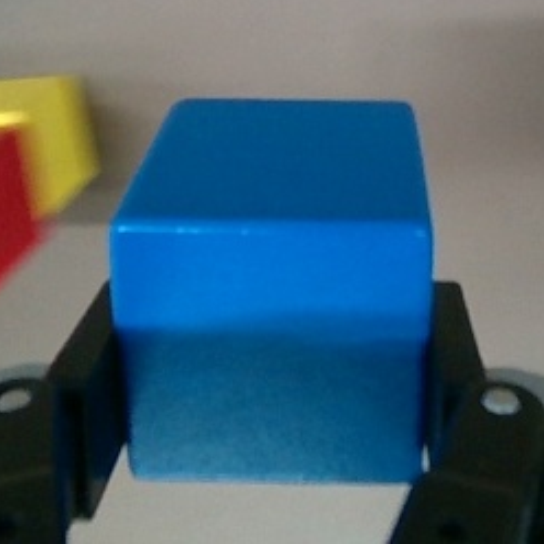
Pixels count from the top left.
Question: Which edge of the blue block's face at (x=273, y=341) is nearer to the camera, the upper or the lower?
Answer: Upper

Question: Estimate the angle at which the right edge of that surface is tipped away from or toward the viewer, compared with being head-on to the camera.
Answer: 5° toward

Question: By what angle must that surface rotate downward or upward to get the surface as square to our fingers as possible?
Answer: Turn it 6° up

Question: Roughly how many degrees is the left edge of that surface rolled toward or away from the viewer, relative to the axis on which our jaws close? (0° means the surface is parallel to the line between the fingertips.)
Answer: 1° away

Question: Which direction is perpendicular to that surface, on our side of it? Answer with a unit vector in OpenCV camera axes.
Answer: x=-0.08, y=0.49, z=-0.87

